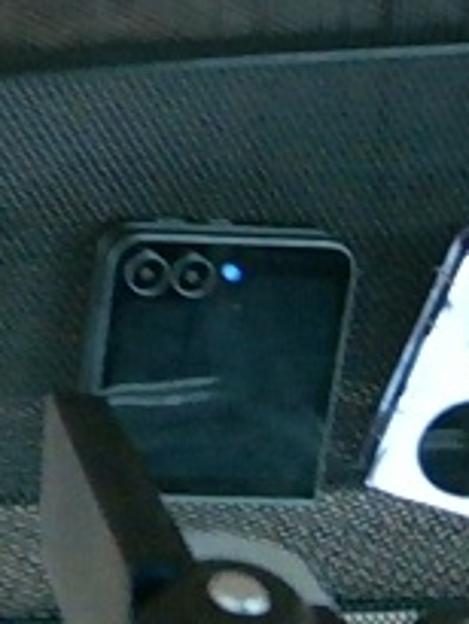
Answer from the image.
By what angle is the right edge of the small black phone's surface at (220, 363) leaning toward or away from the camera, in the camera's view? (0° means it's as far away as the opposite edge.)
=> Away by 1°.
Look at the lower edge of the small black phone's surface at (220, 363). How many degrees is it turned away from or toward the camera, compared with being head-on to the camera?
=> Away by 34°.
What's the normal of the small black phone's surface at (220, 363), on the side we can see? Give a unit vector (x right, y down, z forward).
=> (0.03, 0.53, -0.85)
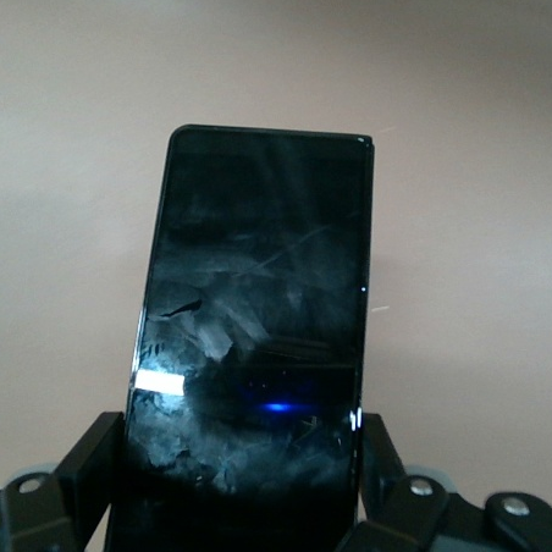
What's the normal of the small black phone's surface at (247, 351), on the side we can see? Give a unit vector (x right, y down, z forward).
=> (-0.03, -0.21, -0.98)
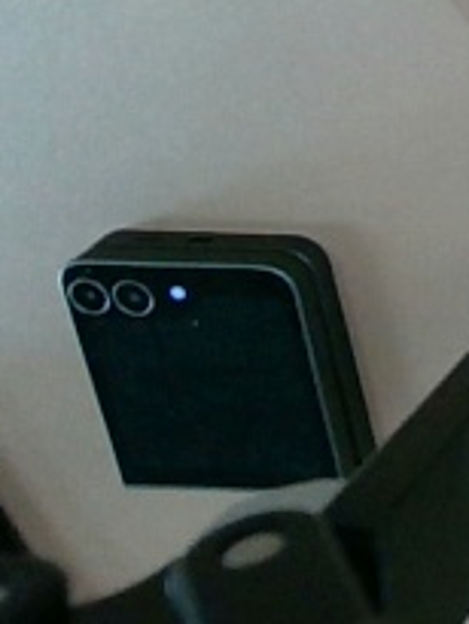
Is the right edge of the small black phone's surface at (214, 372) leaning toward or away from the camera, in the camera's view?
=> Toward.
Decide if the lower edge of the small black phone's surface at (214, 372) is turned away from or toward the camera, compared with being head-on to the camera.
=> Away.
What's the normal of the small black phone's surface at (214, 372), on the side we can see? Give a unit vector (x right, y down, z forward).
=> (-0.51, 0.56, -0.65)
